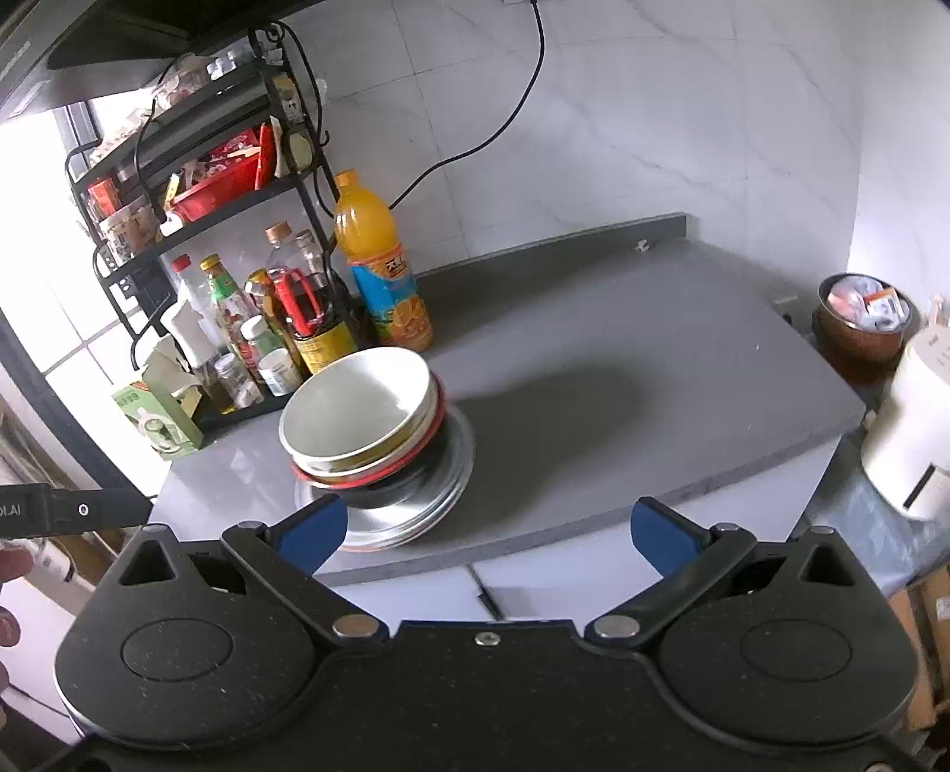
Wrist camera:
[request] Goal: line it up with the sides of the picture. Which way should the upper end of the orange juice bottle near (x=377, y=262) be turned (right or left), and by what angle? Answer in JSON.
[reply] {"turn": "right", "degrees": 22}
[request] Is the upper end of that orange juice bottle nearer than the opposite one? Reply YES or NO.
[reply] YES
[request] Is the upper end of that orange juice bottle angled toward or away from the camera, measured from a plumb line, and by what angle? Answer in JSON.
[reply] {"direction": "away", "degrees": 3}
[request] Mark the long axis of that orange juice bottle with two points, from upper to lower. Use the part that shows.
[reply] (x=341, y=172) and (x=415, y=353)
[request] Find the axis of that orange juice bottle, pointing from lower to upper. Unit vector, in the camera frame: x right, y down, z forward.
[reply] x=-0.29, y=-0.77, z=-0.57
